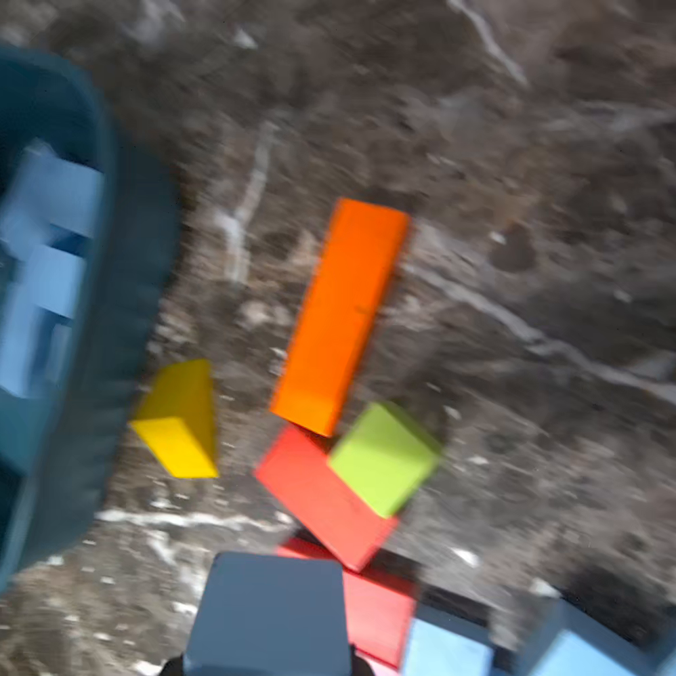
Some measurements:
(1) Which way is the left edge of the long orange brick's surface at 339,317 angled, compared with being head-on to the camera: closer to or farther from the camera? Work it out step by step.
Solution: Normal (right, down, forward): (-0.31, -0.11, -0.95)
Result: Farther.
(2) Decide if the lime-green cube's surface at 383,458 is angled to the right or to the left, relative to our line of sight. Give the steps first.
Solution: Normal (right, down, forward): (-0.29, -0.11, -0.95)
Result: Left.
